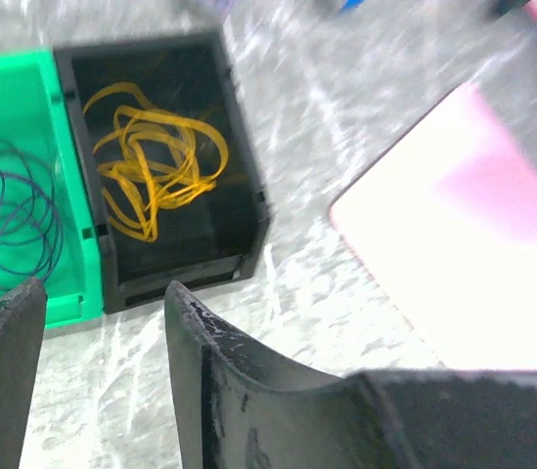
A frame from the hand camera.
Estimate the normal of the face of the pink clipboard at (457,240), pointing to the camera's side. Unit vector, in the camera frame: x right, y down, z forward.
(0.49, -0.13, -0.86)
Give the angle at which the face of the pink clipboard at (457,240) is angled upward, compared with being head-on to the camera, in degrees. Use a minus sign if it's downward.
10
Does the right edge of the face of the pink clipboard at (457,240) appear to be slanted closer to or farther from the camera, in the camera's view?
Farther
